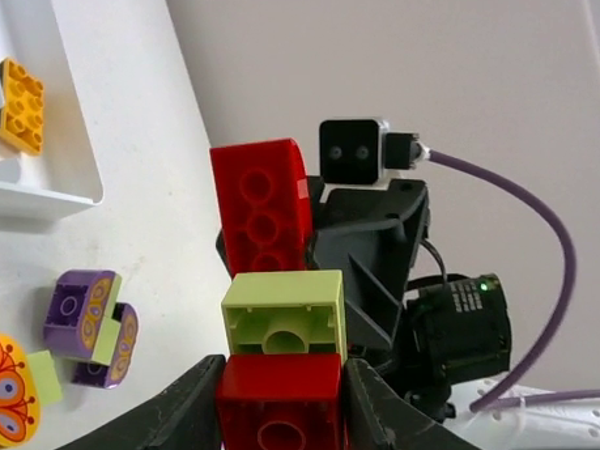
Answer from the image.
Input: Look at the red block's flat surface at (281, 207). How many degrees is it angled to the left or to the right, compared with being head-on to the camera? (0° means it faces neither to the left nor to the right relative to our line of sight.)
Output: 12° left
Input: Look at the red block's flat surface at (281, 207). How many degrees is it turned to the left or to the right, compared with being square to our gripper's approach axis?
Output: 9° left
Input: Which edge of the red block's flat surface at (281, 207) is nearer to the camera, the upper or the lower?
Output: upper
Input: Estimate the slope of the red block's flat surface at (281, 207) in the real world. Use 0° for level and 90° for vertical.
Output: 89°
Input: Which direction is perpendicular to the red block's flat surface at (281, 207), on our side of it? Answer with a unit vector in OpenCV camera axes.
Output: x=-0.16, y=0.18, z=-0.97
